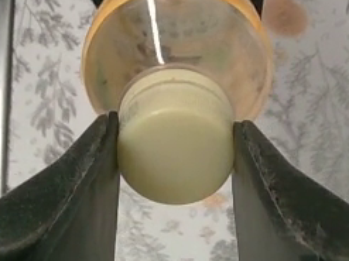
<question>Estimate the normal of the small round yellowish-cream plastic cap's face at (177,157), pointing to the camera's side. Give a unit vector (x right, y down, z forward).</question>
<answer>(0.03, 0.48, -0.88)</answer>
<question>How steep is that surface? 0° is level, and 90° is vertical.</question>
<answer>47°</answer>
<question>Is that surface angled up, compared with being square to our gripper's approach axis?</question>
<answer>Yes</answer>
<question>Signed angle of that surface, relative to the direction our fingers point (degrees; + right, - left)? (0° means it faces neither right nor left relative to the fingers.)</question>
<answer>4</answer>
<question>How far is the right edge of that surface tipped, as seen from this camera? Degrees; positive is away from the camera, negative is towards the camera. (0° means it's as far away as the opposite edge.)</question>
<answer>3</answer>
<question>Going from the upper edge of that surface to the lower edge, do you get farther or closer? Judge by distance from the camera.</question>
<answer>Farther</answer>
